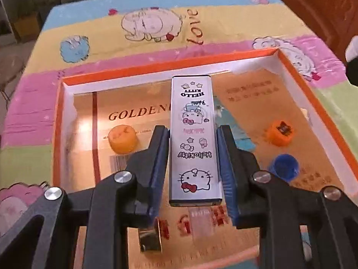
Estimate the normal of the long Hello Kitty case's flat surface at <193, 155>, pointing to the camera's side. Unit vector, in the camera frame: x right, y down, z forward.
(0.01, -0.43, -0.91)

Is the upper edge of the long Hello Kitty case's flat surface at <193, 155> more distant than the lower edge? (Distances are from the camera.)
Yes.

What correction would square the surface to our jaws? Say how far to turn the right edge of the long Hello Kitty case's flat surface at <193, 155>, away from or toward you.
Turn it 2 deg toward me.

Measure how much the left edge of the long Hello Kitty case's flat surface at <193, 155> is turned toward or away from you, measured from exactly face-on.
3 deg toward.

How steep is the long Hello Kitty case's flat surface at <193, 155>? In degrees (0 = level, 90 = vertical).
6 deg.

